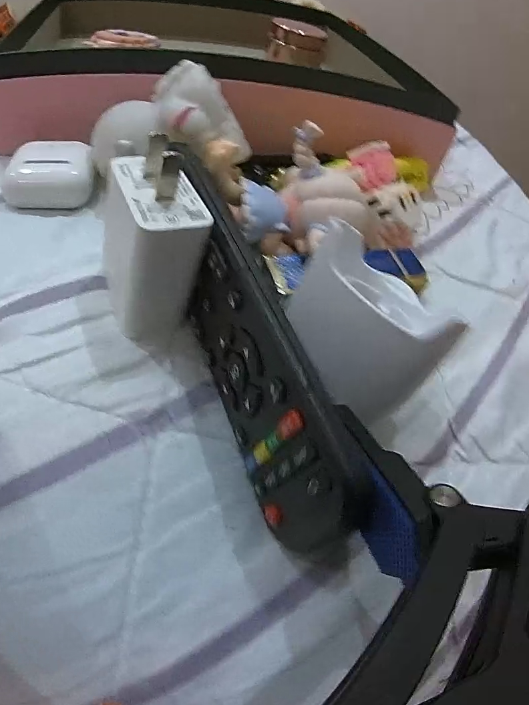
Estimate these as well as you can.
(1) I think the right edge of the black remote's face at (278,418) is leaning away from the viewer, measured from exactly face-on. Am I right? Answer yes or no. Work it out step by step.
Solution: Normal (right, down, forward): (-0.79, 0.12, -0.60)
Result: No.
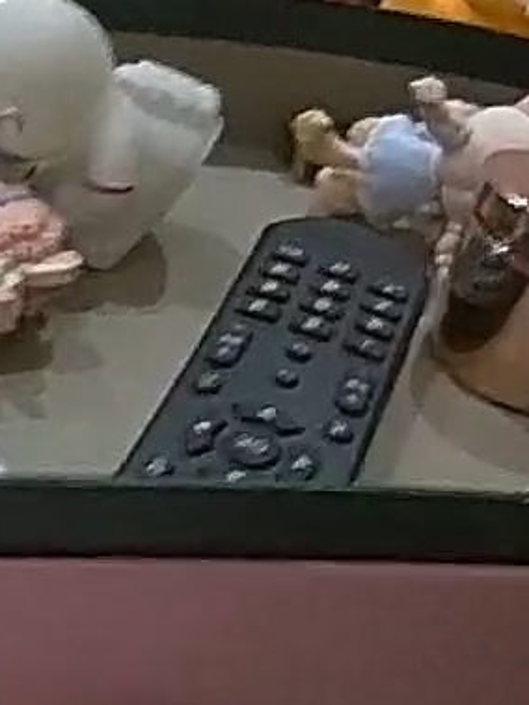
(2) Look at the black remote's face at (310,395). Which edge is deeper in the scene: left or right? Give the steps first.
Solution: Normal (right, down, forward): (0.19, -0.77, -0.61)
Result: Right.
